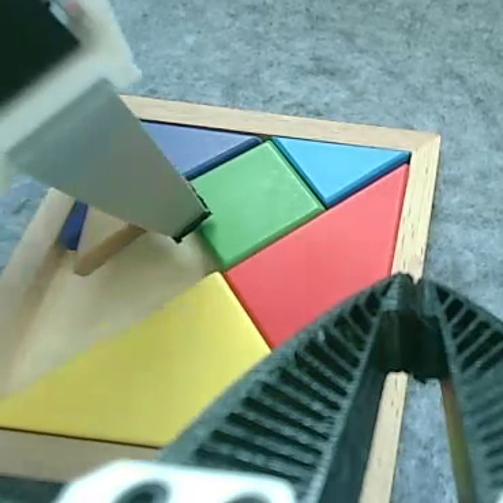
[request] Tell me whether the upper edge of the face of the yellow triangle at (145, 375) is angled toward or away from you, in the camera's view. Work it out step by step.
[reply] Normal (right, down, forward): [-0.19, -0.46, -0.87]
Result: away
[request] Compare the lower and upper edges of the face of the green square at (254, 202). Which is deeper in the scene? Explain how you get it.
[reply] Normal (right, down, forward): [-0.19, -0.47, -0.86]
Result: upper
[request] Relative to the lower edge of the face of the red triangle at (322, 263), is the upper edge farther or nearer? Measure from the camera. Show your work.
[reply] Normal (right, down, forward): [-0.18, -0.46, -0.87]
Result: farther
